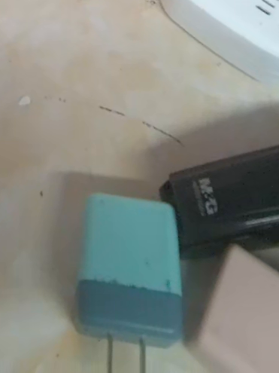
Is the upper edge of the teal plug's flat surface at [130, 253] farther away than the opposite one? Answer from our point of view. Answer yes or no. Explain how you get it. Normal (right, down, forward): [0.14, -0.33, -0.93]
Result: Yes.
